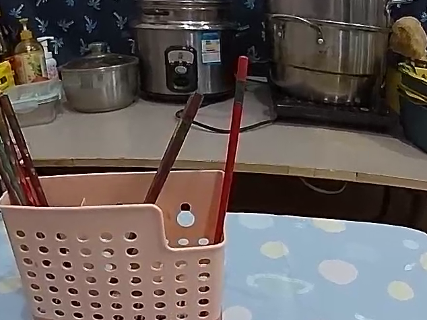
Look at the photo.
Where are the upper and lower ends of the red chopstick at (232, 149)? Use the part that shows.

(243, 55) and (216, 243)

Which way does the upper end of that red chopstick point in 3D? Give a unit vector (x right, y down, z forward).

[0.15, -0.98, -0.13]

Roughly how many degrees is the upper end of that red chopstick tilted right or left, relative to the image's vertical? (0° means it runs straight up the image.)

Right by 8°

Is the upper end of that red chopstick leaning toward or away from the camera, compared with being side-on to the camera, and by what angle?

Toward by 6°

